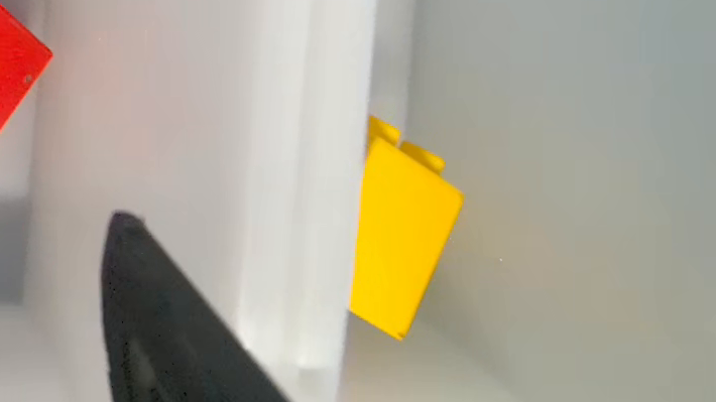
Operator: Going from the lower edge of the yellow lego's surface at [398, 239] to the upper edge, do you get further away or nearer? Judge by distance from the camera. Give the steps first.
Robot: Normal (right, down, forward): [0.70, 0.25, -0.67]
Result: nearer
